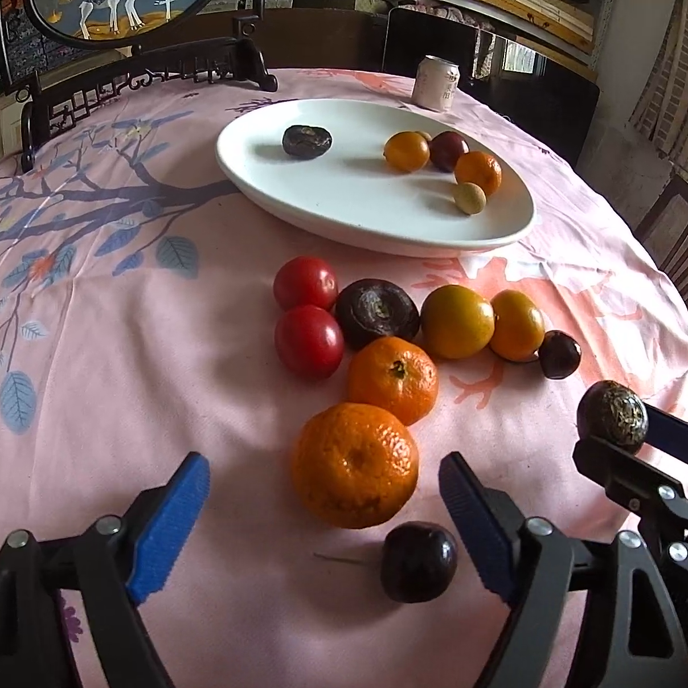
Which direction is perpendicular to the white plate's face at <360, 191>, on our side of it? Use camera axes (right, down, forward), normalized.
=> [0.15, -0.54, -0.82]
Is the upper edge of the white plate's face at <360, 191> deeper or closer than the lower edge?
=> Deeper.
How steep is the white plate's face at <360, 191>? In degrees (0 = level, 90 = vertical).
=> 2 deg.
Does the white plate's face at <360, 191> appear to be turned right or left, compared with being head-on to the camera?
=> Right.
